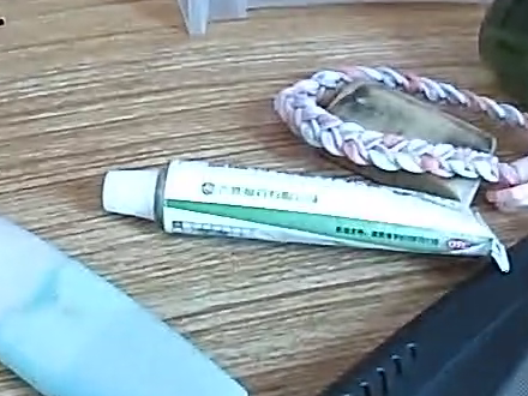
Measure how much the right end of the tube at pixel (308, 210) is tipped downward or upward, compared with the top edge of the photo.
down by 7°
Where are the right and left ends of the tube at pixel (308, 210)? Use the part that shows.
(512, 239) and (103, 188)
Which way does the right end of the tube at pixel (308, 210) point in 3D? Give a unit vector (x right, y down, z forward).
x=0.99, y=0.11, z=-0.03
